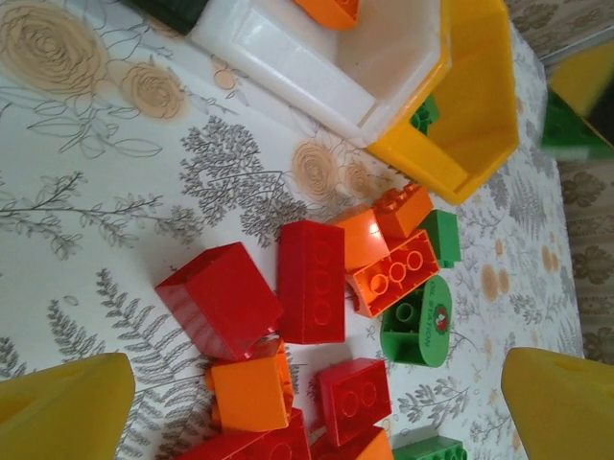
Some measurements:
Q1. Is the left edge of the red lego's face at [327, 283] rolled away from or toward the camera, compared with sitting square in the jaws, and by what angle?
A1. toward the camera by 42 degrees

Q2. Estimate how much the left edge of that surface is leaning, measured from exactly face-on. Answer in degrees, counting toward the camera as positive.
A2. 44

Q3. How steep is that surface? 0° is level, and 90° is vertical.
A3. 2 degrees

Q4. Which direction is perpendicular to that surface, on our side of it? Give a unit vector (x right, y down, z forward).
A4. x=0.65, y=-0.13, z=-0.75

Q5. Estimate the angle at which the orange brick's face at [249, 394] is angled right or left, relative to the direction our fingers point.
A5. 0 degrees

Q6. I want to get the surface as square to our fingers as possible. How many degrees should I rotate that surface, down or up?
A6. turn it down by 26 degrees

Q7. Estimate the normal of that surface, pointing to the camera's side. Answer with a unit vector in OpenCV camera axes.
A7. x=-0.02, y=0.00, z=-1.00

